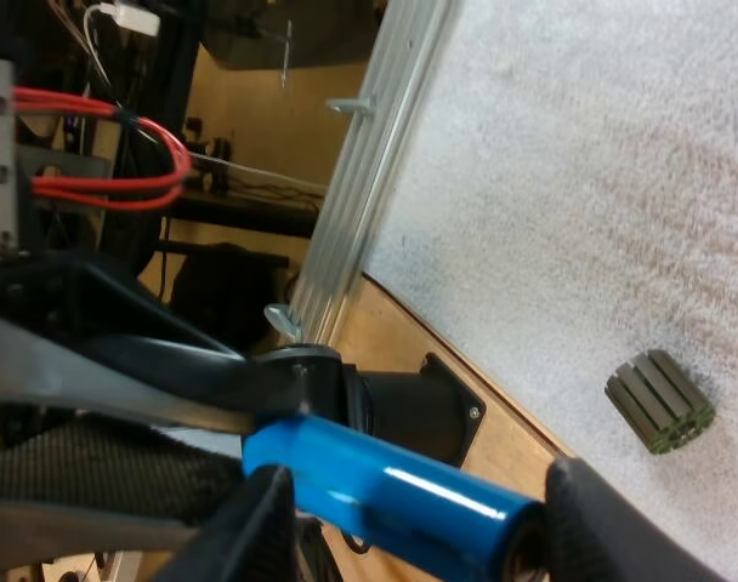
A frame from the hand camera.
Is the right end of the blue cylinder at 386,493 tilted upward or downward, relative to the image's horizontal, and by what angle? 26 degrees down
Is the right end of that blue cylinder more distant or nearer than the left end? nearer
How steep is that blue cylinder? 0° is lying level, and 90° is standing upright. 9 degrees
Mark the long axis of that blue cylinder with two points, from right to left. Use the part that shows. 528,564 and 251,427
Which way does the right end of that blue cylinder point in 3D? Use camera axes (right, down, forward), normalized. [0.66, 0.14, -0.73]
